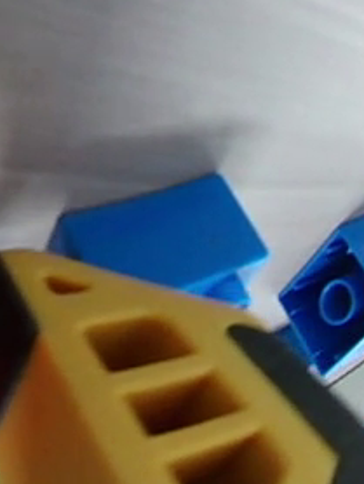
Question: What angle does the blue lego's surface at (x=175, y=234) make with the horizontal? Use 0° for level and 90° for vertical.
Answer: 88 degrees

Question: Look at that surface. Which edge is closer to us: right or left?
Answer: the left edge

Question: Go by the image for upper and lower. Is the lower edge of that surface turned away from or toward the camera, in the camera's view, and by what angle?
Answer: 36 degrees toward the camera

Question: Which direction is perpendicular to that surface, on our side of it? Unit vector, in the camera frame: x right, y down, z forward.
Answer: x=0.34, y=-0.54, z=-0.77

